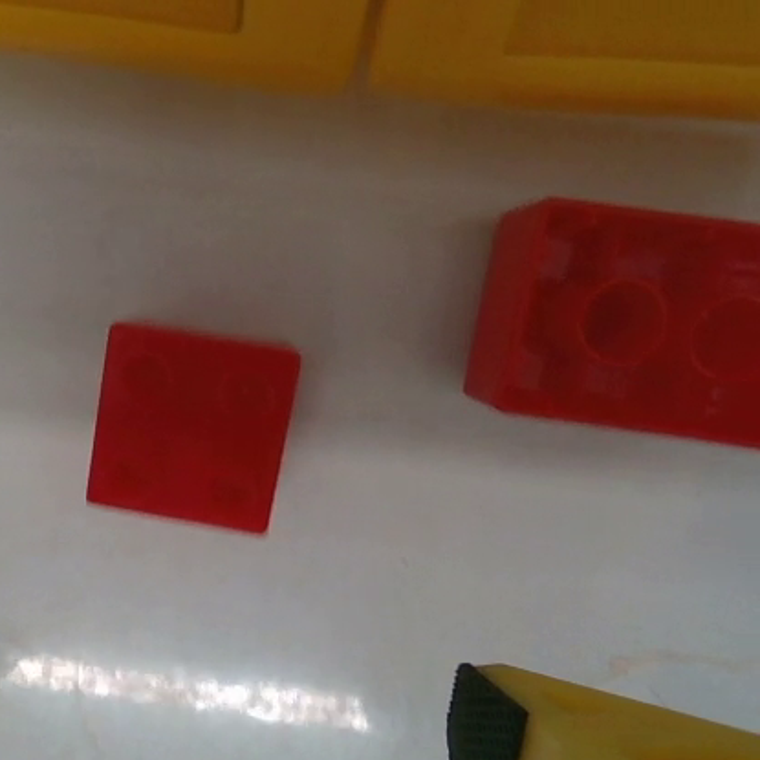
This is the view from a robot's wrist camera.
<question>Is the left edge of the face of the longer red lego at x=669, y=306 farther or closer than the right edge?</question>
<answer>Closer.</answer>
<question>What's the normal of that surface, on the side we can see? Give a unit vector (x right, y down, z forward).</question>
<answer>[0.15, 0.15, -0.98]</answer>
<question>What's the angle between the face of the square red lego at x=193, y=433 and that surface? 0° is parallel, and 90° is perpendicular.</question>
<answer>2°.</answer>
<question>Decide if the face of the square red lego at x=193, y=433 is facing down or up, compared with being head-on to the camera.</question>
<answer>Down.</answer>
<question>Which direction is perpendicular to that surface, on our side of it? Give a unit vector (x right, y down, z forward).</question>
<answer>[0.18, 0.14, -0.97]</answer>
